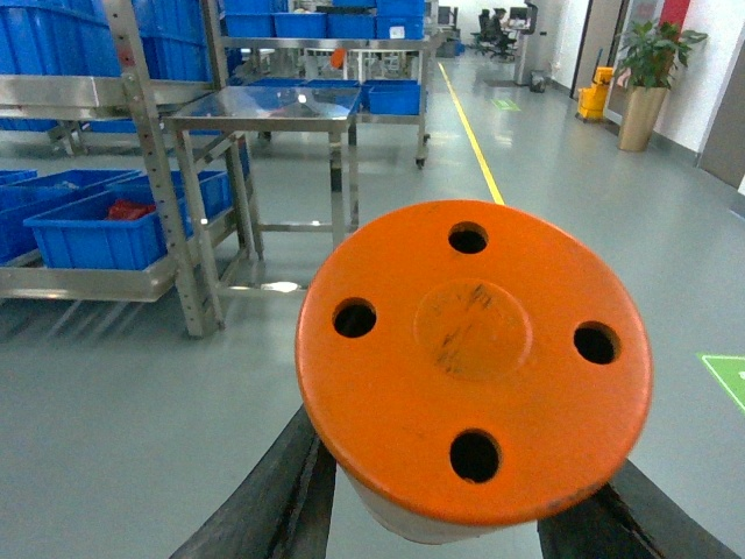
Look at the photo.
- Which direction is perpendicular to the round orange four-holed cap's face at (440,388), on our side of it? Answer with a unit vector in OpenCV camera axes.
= x=-0.05, y=-0.13, z=-0.99
